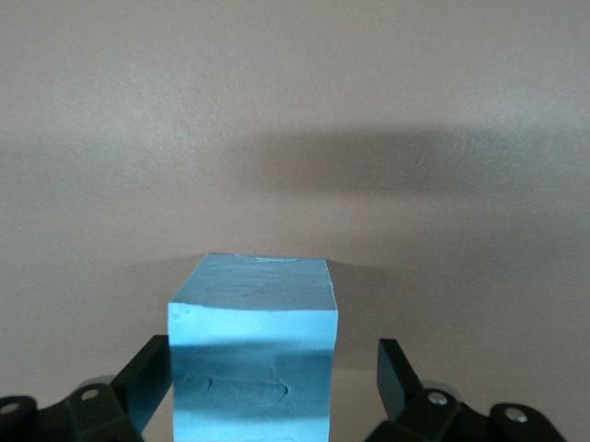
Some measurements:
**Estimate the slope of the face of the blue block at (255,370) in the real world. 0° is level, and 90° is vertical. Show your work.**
Normal (right, down, forward): x=0.03, y=0.18, z=-0.98
Up: x=0.00, y=0.19, z=-0.98
Result: 2°

